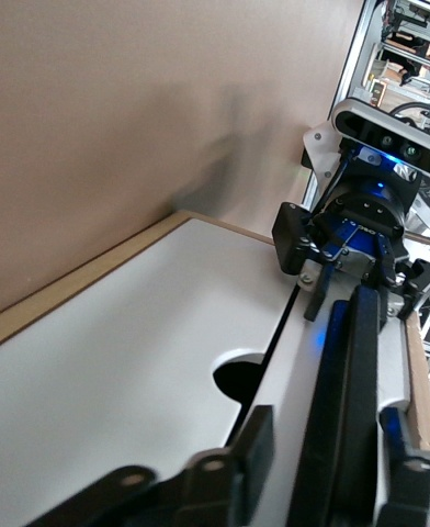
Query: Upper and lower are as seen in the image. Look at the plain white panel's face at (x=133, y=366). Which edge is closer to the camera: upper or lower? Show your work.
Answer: Normal (right, down, forward): x=0.17, y=-0.86, z=-0.48
Result: Lower.
